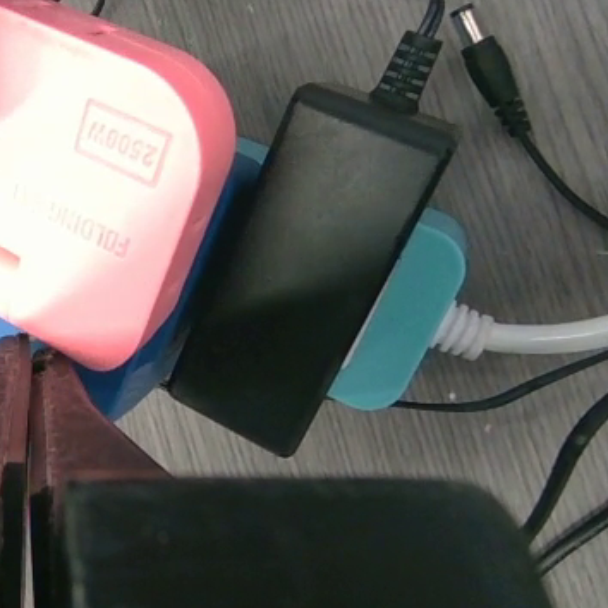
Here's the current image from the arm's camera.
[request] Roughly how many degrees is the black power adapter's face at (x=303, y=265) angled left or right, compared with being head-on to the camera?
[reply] 7 deg left.
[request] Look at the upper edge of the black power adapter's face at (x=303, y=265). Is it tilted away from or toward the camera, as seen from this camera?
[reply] Toward.
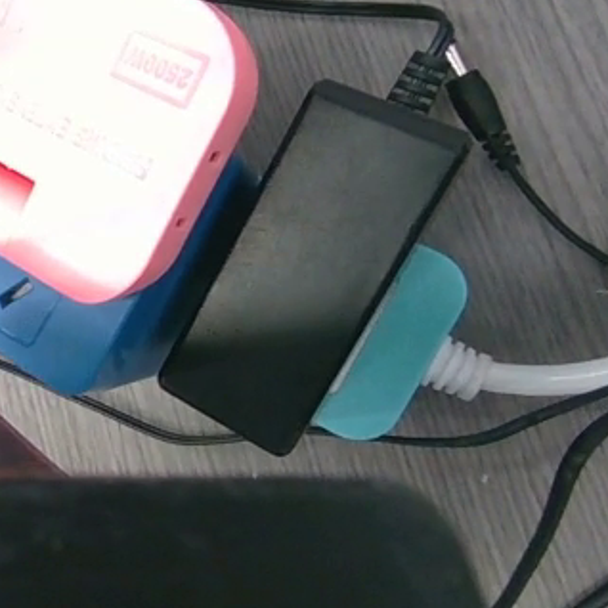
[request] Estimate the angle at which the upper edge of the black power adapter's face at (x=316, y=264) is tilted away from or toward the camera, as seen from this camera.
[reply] 1 deg toward.
